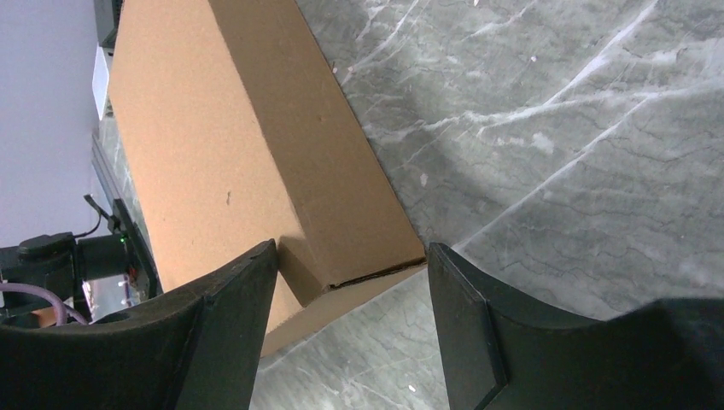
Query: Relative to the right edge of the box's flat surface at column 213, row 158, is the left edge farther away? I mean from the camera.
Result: Yes
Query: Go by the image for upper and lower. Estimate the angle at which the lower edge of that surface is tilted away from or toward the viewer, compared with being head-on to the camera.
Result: Away by 6 deg
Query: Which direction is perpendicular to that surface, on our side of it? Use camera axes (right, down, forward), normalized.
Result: (-0.70, 0.11, -0.70)
